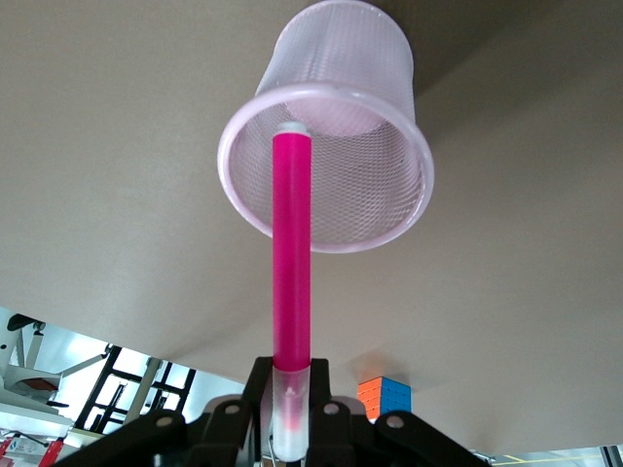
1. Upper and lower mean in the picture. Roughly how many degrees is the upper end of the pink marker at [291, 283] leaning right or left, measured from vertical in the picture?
0°
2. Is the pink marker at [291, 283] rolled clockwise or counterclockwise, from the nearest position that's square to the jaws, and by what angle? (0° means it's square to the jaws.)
clockwise by 2°
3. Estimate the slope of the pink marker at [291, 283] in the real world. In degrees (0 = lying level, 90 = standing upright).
43°
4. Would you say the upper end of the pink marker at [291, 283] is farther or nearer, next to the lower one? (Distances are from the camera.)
nearer
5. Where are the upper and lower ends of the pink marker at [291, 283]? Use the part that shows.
[291, 122] and [292, 460]
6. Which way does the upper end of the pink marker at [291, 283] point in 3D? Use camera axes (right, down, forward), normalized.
(0.01, -0.99, -0.14)
